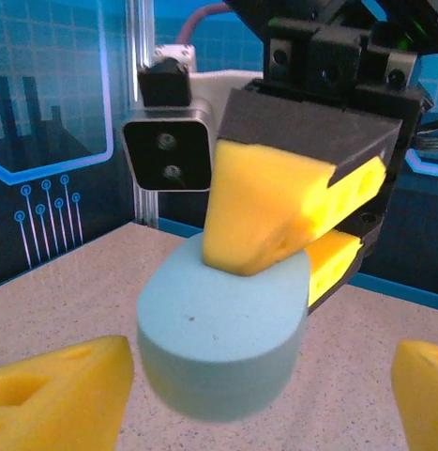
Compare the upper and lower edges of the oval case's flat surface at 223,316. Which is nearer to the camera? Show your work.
Normal (right, down, forward): x=0.01, y=-0.90, z=-0.44
Result: Lower
